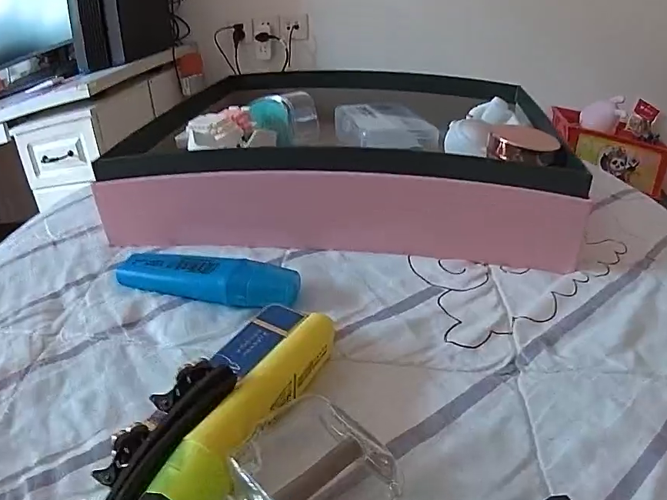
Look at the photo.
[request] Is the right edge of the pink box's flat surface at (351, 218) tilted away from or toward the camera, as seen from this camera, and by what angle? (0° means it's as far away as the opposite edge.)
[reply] 9 deg toward
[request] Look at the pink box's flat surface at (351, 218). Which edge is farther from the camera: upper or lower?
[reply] lower
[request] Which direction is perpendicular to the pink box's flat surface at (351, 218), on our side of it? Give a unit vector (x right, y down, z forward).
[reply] x=-0.18, y=0.49, z=-0.85
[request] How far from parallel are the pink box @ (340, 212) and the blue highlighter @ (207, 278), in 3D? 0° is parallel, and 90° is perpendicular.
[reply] 8 deg
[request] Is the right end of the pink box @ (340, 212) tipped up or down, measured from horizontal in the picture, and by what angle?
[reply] 3 deg down
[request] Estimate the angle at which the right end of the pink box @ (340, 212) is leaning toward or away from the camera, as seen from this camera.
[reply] 12 deg toward
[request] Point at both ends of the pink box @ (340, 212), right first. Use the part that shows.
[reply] (587, 241) and (91, 213)
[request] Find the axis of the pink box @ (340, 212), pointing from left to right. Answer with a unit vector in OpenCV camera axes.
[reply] x=0.98, y=0.07, z=-0.16
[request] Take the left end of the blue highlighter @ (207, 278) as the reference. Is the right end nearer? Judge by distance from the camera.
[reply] yes
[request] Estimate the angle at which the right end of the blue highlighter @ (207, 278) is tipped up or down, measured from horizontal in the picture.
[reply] 7 deg down
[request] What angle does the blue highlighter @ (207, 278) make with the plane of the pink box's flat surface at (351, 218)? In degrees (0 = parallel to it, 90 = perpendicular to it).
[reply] 8 deg
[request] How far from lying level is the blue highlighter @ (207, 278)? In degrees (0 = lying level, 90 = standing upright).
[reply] 1 deg
